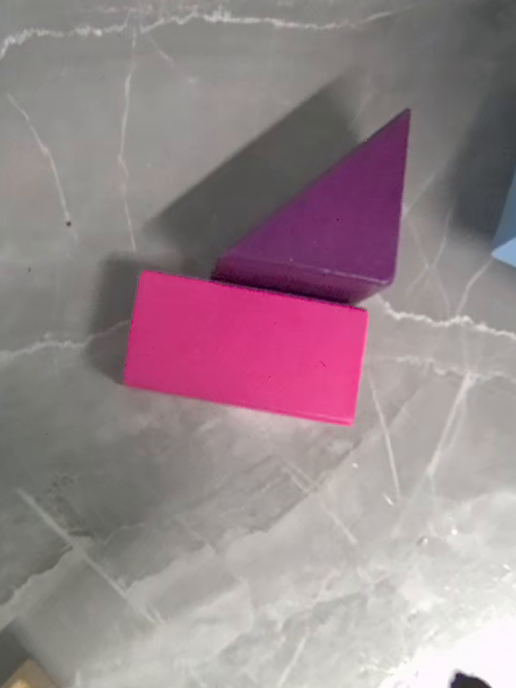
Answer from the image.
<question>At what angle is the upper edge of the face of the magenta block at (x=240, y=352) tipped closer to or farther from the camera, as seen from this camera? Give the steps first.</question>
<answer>Normal (right, down, forward): [0.18, -0.07, -0.98]
Result: Farther from the camera by 3°.</answer>
